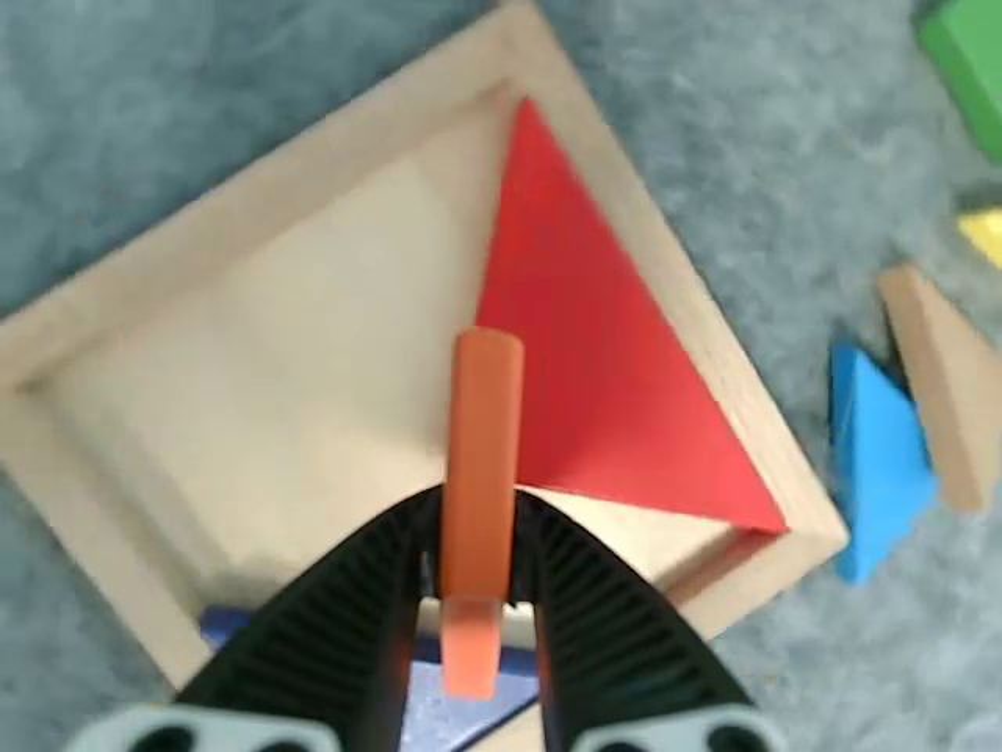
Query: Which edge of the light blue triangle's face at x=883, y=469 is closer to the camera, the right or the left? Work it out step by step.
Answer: Normal (right, down, forward): [0.10, 0.11, -0.99]
Result: left
